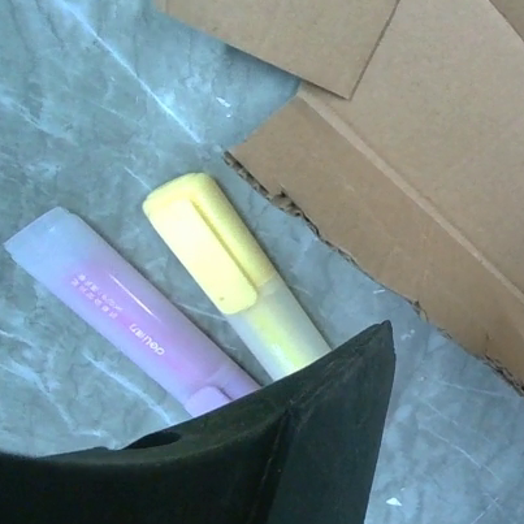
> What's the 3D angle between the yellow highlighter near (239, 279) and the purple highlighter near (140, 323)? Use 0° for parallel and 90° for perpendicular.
12°
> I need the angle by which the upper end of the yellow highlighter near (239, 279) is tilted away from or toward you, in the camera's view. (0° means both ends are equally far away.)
toward by 16°
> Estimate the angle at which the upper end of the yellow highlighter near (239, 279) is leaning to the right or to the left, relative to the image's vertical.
left by 37°
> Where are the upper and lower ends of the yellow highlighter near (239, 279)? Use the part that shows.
(167, 182) and (305, 367)
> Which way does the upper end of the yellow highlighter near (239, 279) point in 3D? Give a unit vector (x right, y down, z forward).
[-0.52, -0.81, -0.27]
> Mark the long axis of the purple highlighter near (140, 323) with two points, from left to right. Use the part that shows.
(28, 224) and (237, 408)
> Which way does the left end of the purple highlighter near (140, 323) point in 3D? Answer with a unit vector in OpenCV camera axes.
[-0.66, -0.74, -0.11]
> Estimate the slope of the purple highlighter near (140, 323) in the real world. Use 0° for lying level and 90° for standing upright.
1°
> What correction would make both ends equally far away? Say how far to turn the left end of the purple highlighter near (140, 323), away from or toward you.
turn it away from me by 4°
